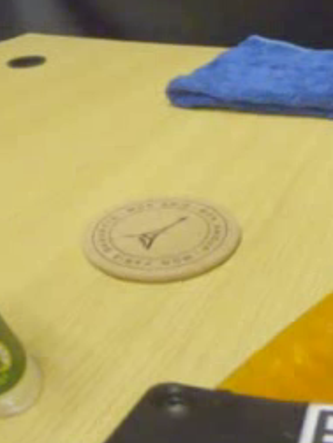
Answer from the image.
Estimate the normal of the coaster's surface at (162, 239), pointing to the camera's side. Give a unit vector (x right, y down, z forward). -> (-0.17, -0.83, -0.53)
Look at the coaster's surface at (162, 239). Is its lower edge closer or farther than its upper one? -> Closer.
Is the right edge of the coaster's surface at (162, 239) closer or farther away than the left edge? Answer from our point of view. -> Closer.
